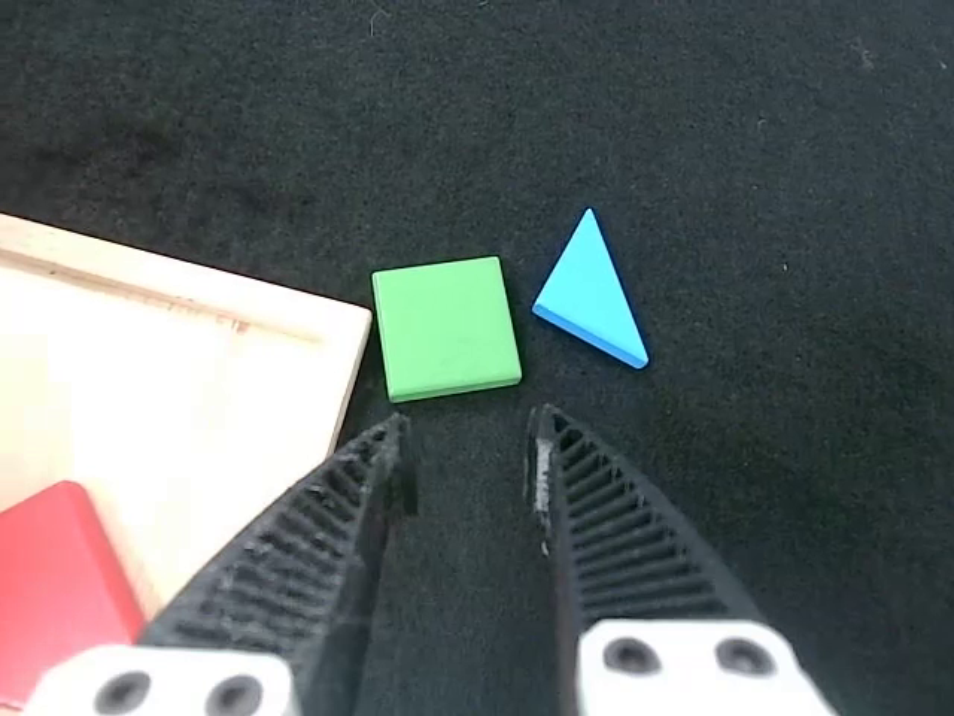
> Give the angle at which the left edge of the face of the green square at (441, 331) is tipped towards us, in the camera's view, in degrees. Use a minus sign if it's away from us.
1
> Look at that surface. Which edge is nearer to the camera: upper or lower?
Lower
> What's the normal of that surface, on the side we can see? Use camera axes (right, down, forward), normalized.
(0.07, -0.29, -0.96)
